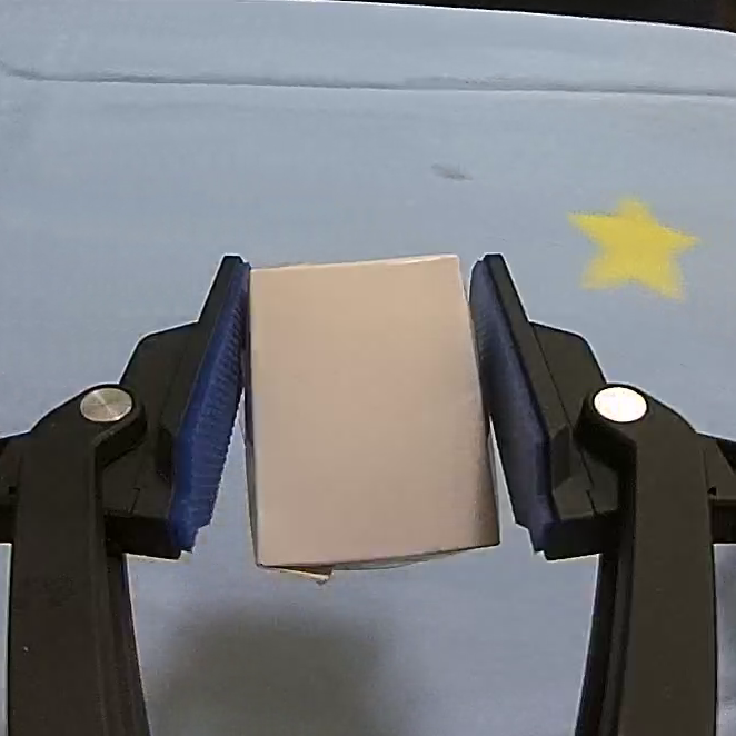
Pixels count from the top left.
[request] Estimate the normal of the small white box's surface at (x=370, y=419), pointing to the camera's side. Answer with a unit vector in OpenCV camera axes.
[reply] x=0.06, y=-0.27, z=-0.96
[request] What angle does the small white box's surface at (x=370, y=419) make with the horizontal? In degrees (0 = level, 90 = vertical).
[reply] 9 degrees
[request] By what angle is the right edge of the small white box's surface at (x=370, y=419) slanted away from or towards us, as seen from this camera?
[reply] away from us by 4 degrees
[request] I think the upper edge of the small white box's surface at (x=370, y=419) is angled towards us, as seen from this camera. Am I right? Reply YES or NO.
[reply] NO
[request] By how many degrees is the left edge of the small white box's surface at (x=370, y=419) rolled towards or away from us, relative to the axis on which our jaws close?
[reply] towards us by 2 degrees
